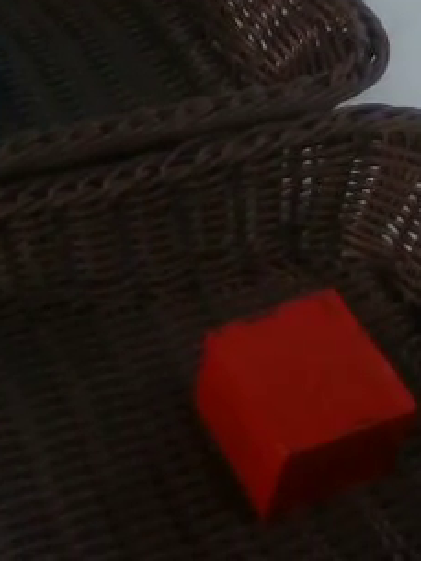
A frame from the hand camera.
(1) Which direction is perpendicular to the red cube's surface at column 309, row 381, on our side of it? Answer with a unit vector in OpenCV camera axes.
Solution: [0.11, -0.55, -0.82]
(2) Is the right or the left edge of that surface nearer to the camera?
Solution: the left edge
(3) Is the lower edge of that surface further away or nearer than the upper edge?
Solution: nearer
